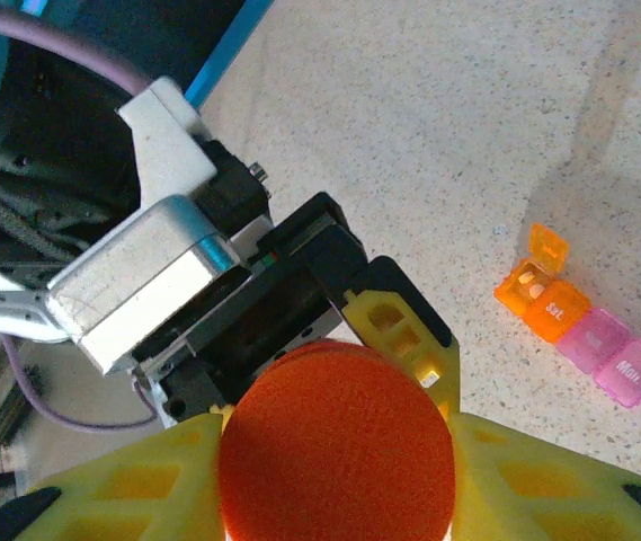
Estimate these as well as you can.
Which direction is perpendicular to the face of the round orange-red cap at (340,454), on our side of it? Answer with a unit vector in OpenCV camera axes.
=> (-0.01, -0.18, -0.98)
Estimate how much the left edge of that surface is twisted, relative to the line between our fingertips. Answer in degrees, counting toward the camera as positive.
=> 2
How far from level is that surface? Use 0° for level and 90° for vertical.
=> 35°
